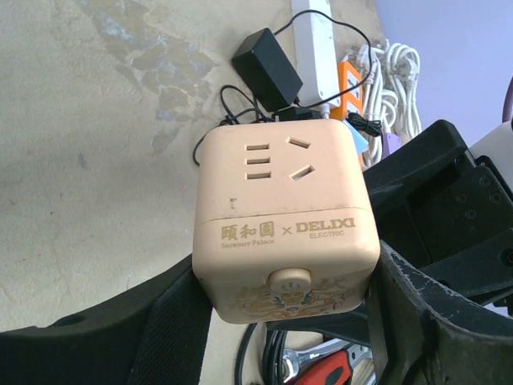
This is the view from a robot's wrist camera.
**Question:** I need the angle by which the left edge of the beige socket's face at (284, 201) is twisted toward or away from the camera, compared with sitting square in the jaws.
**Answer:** 2 degrees toward the camera.

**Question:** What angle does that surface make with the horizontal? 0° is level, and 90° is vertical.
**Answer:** 51 degrees.

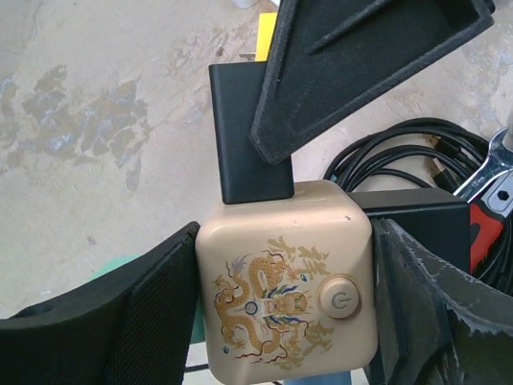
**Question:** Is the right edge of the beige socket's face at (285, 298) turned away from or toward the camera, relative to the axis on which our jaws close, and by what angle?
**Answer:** 5 degrees away from the camera.

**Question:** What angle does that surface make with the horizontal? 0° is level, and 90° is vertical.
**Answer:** 28 degrees.

